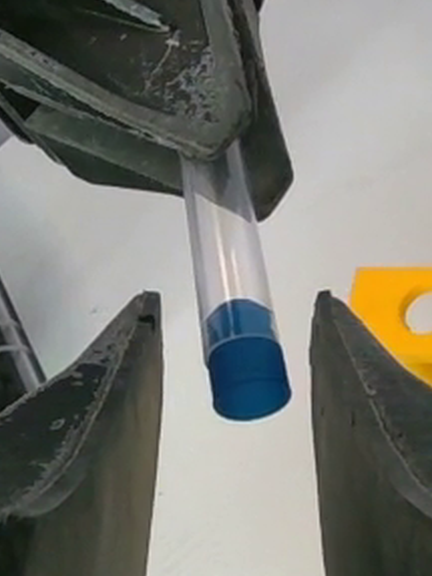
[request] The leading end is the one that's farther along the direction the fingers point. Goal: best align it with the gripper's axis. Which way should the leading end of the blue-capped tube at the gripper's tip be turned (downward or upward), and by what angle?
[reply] turn it 7° up
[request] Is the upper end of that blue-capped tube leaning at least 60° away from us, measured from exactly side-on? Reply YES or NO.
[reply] NO
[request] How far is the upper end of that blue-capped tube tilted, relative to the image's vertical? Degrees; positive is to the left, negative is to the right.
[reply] 10
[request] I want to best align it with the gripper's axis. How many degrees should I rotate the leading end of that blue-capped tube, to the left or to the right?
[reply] turn it 8° right
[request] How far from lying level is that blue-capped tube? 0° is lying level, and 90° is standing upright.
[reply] 4°
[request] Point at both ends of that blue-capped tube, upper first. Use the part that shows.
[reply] (208,148) and (255,419)
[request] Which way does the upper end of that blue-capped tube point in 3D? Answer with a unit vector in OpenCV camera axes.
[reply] x=-0.12, y=-0.74, z=0.66
